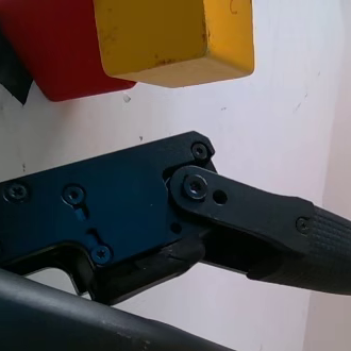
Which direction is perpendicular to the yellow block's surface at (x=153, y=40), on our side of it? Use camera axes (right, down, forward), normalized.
x=-0.46, y=0.07, z=-0.89
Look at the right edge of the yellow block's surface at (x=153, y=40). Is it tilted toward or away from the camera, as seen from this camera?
toward
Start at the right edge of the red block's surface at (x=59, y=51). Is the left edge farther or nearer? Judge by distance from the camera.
farther
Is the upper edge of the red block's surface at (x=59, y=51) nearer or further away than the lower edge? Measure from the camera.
nearer
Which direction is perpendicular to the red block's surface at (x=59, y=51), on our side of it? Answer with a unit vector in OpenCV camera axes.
x=-0.32, y=0.64, z=-0.70
